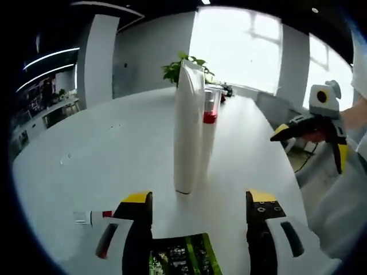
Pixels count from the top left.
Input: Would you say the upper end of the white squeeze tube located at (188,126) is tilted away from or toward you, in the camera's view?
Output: toward
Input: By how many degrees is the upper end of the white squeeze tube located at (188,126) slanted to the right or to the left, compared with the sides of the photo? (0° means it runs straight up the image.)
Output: right by 1°
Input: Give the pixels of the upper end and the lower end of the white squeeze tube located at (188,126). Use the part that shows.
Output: (190,60) and (187,193)
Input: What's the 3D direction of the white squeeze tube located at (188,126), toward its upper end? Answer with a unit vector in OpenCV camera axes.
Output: [0.00, -0.85, -0.53]
